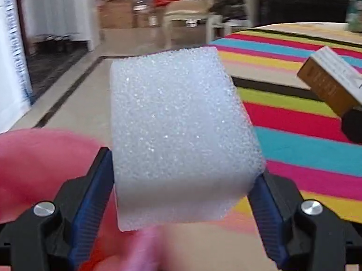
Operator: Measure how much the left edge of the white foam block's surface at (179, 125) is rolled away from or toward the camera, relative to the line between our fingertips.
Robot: 5° toward the camera.
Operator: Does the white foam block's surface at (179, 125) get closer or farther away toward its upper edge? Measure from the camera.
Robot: Farther away.
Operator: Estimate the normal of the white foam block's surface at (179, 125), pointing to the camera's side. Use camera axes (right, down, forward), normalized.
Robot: (0.11, -0.55, -0.83)
